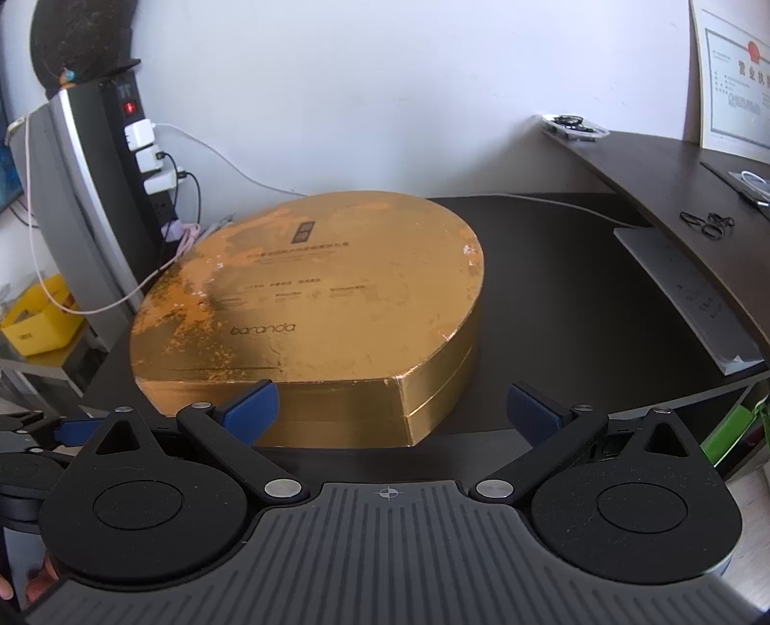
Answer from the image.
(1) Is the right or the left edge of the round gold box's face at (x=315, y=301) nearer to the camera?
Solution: The right edge.
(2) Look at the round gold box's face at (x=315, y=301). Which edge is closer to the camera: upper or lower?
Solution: The lower edge.
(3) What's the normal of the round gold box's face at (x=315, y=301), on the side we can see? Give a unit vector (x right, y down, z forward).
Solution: [-0.14, -0.74, -0.65]
